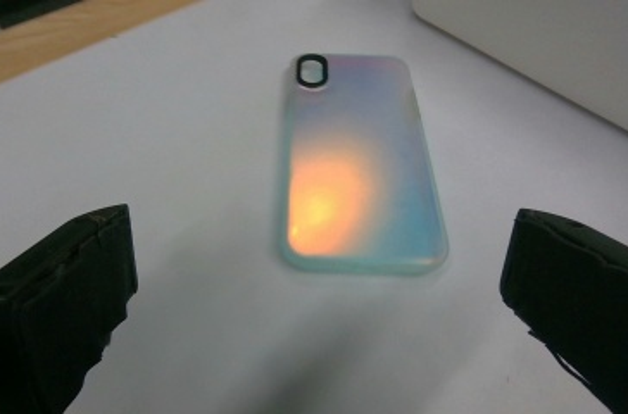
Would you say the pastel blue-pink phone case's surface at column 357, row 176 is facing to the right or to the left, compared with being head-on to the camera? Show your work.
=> Normal (right, down, forward): (0.09, -0.55, -0.83)
Result: to the right
